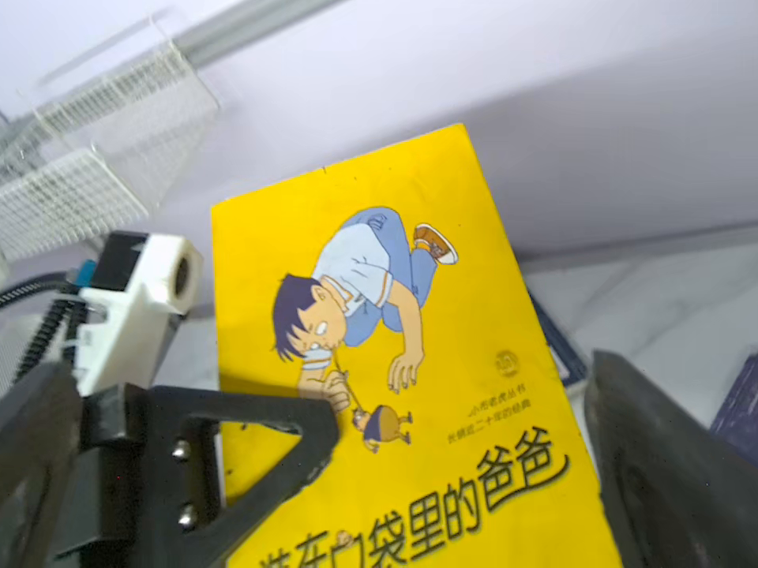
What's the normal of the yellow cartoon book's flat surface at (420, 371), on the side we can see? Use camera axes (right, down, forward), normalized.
x=-0.13, y=-0.32, z=-0.94
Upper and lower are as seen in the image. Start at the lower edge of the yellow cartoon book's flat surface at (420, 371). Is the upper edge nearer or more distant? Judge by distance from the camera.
More distant.
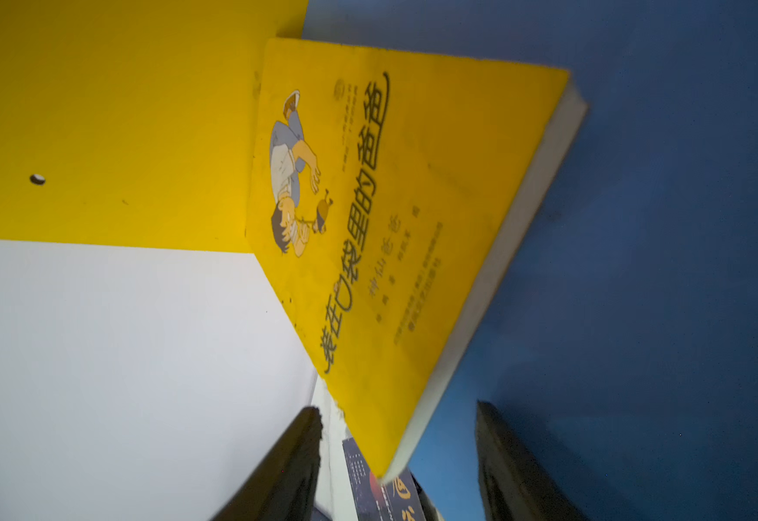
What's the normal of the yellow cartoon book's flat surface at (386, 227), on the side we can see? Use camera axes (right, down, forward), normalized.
x=-0.78, y=0.02, z=-0.63
